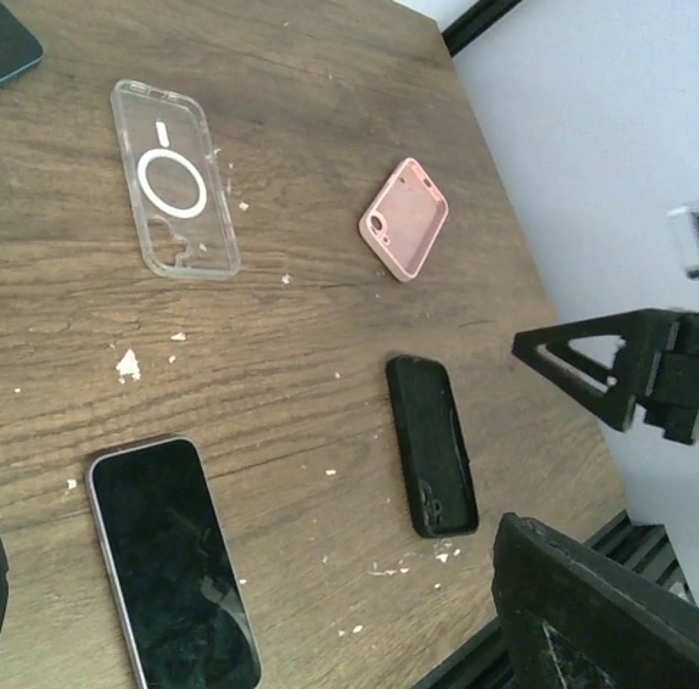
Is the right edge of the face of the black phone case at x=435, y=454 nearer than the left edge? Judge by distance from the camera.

No.

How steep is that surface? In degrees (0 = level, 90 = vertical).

1 degree.

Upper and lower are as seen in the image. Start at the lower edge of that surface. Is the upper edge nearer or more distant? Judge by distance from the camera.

More distant.

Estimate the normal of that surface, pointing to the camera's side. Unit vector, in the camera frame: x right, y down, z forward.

(0.70, -0.32, -0.64)

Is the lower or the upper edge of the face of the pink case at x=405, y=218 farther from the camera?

Upper.

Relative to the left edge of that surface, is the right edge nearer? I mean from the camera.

No.

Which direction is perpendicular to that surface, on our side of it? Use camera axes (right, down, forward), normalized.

(0.69, -0.31, -0.66)

